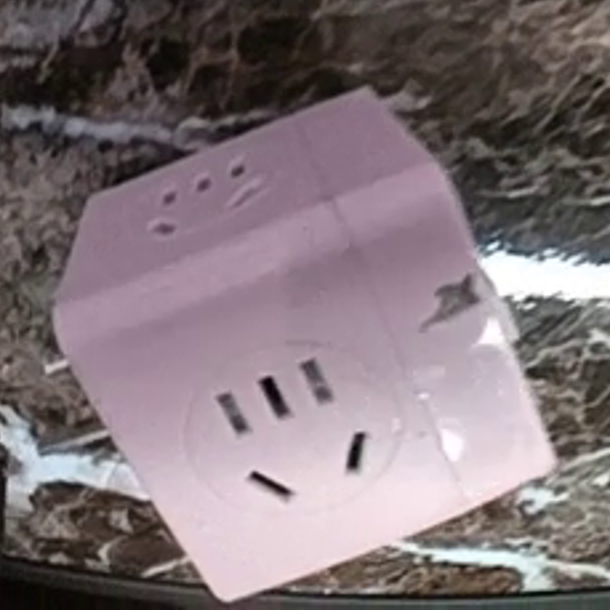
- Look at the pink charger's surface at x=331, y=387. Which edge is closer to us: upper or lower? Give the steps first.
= Normal (right, down, forward): (0.12, 0.43, -0.89)
Result: The upper edge.
